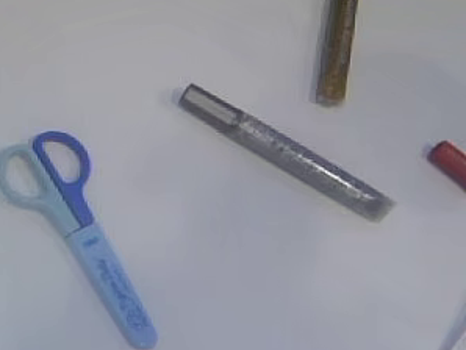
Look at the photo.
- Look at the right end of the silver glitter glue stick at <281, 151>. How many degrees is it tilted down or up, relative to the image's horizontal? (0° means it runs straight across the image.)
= down by 31 degrees
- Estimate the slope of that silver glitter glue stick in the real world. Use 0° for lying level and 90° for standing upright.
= 0 degrees
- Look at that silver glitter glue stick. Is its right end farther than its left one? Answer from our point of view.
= yes
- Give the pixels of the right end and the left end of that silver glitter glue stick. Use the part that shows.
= <386, 213> and <183, 93>
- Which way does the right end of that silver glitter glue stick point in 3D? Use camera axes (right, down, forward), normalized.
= (0.82, 0.53, 0.23)
